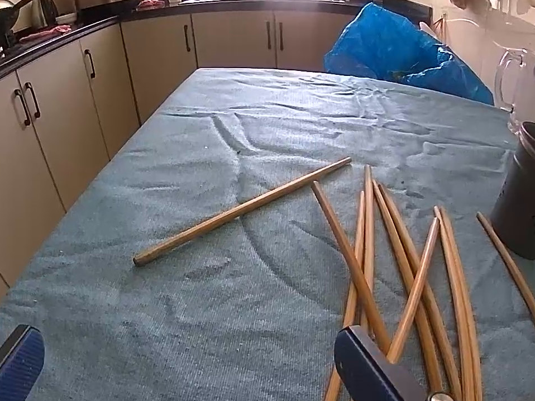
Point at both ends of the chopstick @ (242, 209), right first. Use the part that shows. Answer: (350, 158) and (133, 260)
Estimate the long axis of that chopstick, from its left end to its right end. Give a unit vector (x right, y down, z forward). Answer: x=0.75, y=-0.36, z=0.55
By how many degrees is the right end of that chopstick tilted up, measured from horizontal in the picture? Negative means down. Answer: 25
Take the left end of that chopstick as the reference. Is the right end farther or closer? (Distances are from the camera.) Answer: farther
